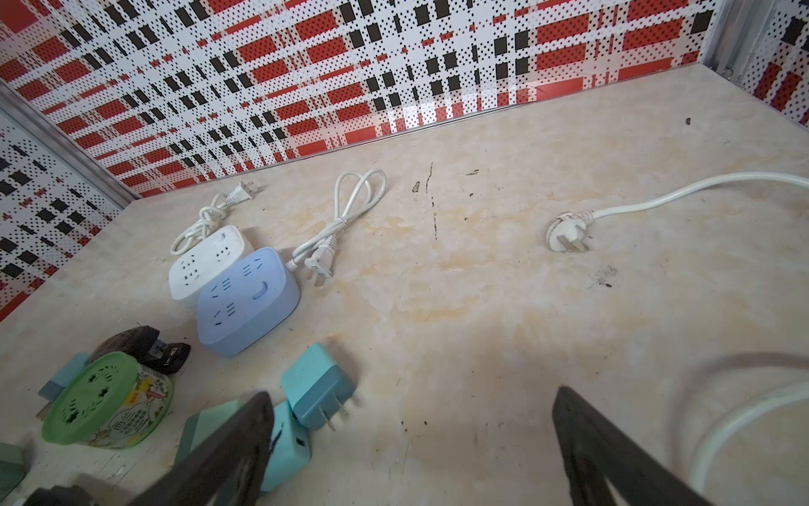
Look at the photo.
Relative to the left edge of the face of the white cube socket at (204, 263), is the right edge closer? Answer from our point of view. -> Yep
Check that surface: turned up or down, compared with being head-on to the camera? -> Up
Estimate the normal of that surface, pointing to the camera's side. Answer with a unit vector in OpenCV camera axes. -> (-0.30, -0.64, -0.70)
